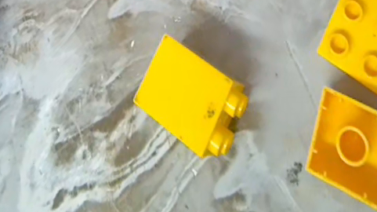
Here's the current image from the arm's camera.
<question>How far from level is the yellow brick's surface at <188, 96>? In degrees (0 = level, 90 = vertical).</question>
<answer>1 degree</answer>
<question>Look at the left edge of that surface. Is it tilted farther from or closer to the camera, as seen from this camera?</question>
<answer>farther</answer>
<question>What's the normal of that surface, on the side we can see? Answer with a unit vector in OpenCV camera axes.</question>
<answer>(-0.25, -0.01, -0.97)</answer>
